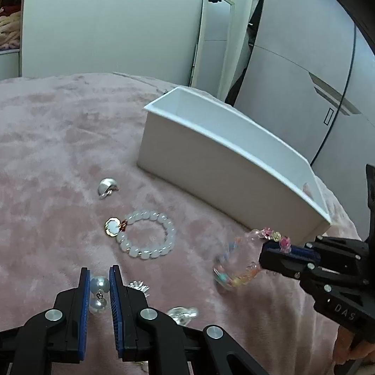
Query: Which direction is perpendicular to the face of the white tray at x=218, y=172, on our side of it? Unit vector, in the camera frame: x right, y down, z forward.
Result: x=-0.29, y=0.60, z=-0.75
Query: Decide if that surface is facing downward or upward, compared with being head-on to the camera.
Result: Down.
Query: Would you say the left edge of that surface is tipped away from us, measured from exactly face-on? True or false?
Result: True.
